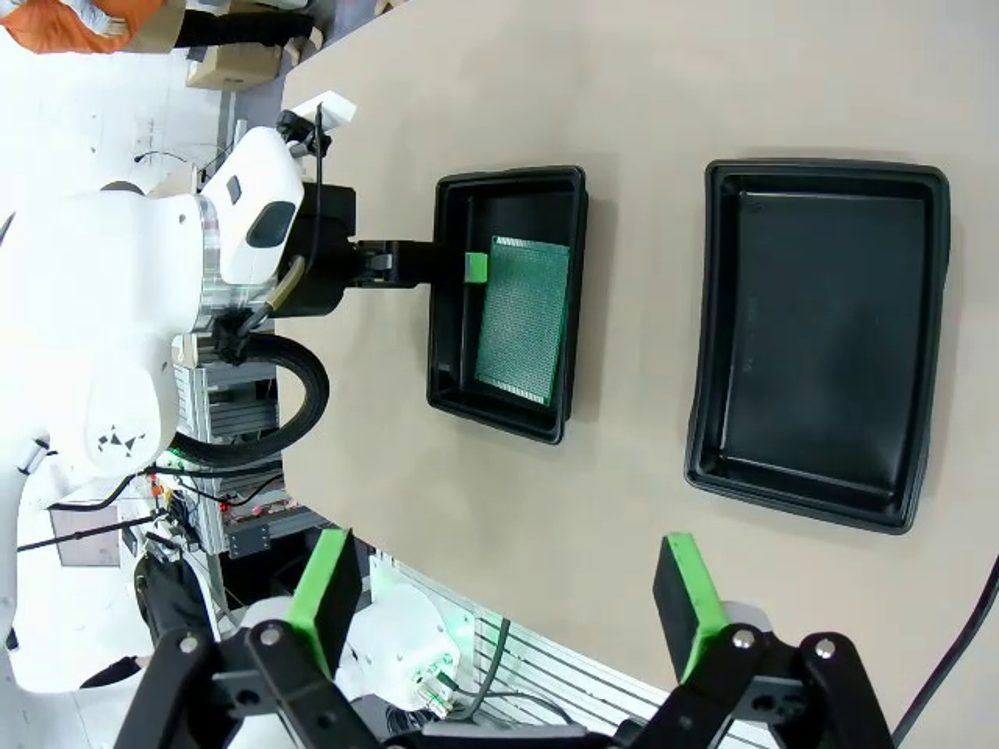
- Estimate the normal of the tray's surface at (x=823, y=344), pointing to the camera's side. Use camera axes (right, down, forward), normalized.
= x=-0.66, y=0.10, z=-0.74
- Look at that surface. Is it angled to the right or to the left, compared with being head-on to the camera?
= Left
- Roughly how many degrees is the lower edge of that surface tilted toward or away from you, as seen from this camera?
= Away by 3 deg
